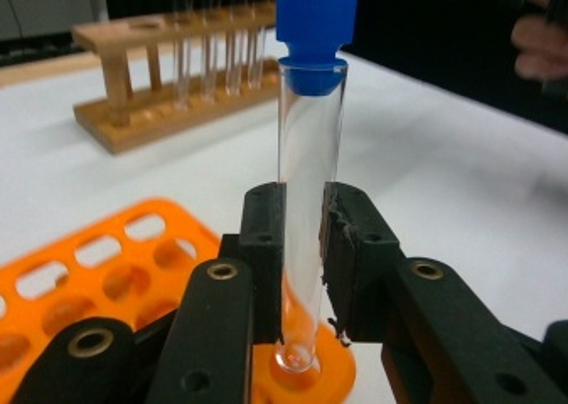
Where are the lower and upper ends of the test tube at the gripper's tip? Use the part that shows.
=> column 296, row 373 and column 314, row 59
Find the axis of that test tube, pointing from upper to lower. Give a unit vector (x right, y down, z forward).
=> [-0.02, 0.89, 0.46]
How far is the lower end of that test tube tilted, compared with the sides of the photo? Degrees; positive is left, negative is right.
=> 3
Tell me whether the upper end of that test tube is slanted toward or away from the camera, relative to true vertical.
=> away from the camera
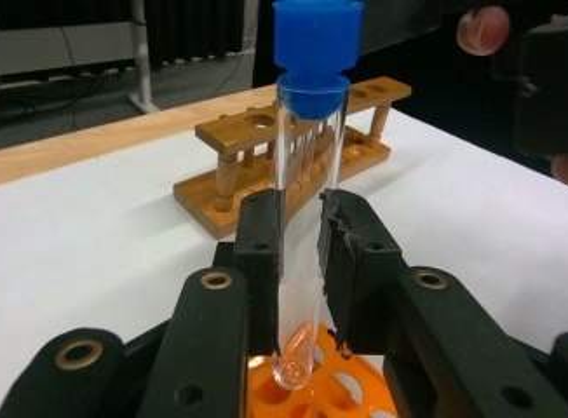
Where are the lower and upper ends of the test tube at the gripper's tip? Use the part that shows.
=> column 295, row 389 and column 306, row 76
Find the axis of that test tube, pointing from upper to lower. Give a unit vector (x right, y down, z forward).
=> [0.00, 0.83, 0.55]
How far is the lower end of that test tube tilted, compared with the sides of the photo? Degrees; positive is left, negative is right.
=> 2
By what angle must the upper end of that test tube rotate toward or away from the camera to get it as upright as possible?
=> turn it toward the camera by 3°
